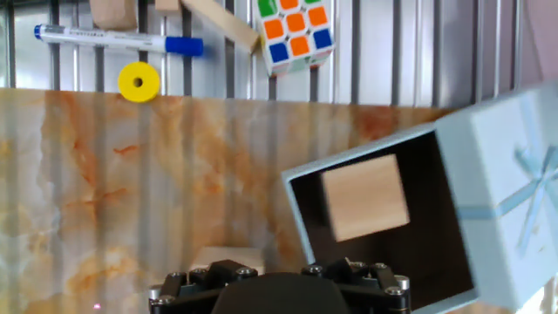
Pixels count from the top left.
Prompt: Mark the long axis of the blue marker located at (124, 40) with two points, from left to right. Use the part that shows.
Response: (34, 33) and (202, 48)

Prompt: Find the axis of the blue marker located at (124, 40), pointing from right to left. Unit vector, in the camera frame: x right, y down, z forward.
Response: [-1.00, -0.08, -0.05]

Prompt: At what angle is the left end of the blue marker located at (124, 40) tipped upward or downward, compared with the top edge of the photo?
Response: up by 5°

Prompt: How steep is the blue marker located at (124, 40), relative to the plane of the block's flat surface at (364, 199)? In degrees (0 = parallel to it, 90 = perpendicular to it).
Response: 1°

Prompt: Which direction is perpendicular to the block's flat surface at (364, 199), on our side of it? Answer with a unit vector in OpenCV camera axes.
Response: [0.03, 0.05, -1.00]

